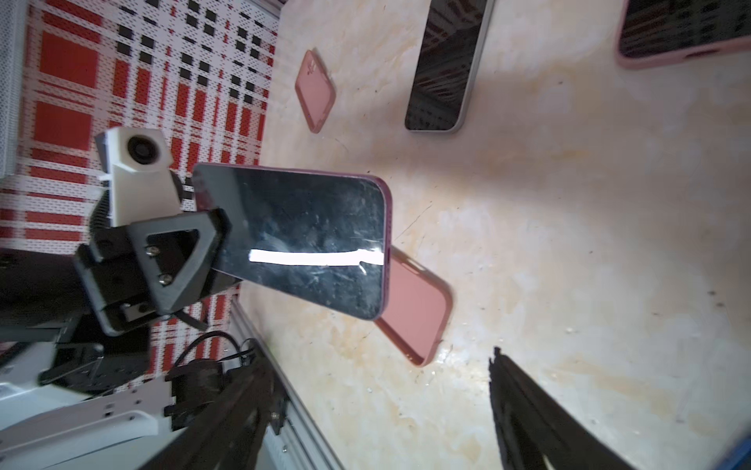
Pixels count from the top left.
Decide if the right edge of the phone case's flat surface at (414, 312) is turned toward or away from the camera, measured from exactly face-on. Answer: Toward
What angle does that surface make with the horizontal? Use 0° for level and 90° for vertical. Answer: 0 degrees
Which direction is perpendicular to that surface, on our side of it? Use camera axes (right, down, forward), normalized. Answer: x=-0.75, y=-0.08, z=-0.66
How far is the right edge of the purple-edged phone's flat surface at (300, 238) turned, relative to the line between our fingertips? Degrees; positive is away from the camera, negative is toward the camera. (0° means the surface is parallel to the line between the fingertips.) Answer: -27
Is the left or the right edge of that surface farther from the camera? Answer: Left
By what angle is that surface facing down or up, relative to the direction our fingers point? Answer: 14 degrees up
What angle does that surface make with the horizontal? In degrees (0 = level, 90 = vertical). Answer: 26 degrees
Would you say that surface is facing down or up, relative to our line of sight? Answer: Down
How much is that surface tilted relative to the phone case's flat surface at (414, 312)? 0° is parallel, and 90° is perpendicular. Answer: 26 degrees
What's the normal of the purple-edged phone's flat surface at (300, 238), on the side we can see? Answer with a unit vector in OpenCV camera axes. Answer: x=-0.47, y=0.21, z=-0.86
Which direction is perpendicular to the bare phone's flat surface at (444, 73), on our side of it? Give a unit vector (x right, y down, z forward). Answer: x=-0.77, y=-0.06, z=-0.64
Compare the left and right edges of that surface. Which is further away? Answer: Left
